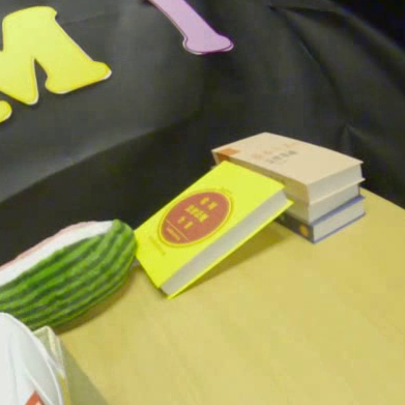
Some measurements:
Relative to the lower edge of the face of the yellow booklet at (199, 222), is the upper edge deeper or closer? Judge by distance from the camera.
deeper

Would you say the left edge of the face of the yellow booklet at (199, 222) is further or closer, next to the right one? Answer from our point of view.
further

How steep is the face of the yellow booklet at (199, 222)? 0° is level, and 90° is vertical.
20°

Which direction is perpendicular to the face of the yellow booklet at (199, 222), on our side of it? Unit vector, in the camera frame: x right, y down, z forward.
[-0.44, -0.70, -0.57]

